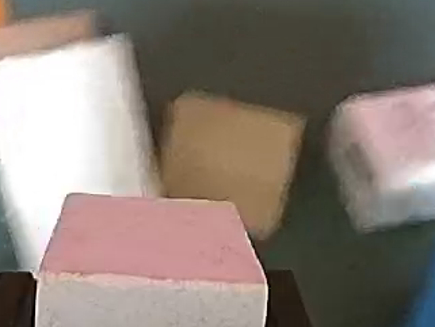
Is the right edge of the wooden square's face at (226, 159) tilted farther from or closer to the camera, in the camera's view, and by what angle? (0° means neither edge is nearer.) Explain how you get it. Normal (right, down, forward): [-0.03, 0.10, -0.99]
Result: 1 deg closer to the camera.
